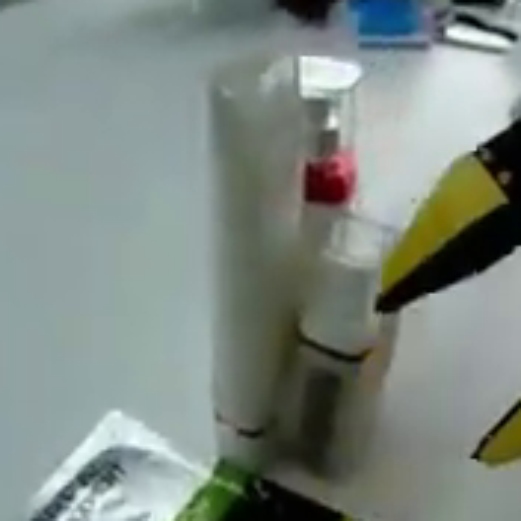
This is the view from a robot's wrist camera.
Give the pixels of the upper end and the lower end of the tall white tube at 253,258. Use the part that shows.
256,56 and 241,460
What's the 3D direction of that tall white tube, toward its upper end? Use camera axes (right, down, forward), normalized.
[0.05, -0.82, -0.56]
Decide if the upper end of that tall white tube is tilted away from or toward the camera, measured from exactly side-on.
toward
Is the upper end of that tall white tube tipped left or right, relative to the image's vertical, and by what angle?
right by 2 degrees
